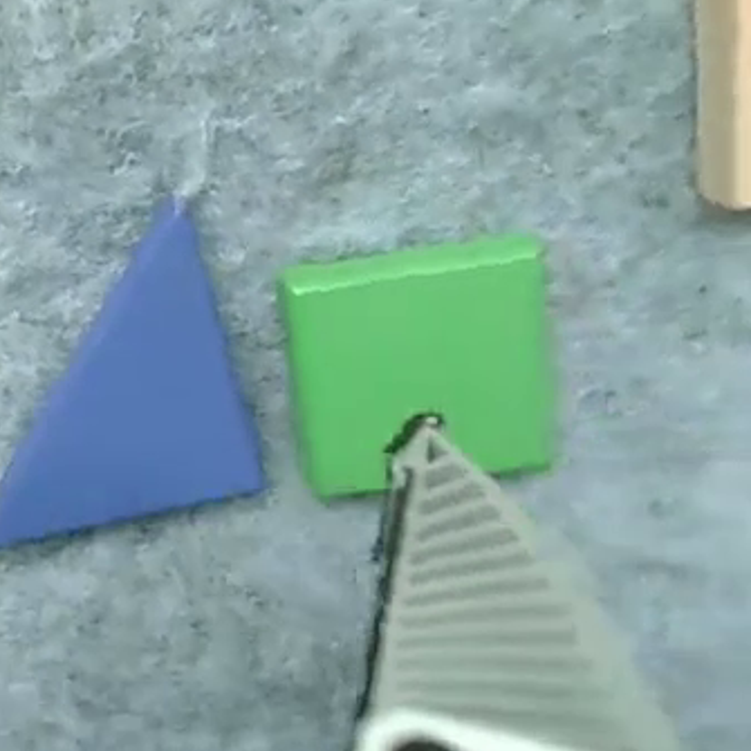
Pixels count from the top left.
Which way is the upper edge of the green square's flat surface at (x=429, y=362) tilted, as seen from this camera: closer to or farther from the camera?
Closer
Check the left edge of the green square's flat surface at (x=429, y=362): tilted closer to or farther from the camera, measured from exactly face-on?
Closer
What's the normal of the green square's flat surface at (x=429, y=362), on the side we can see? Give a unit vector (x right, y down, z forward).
(0.24, 0.40, -0.89)
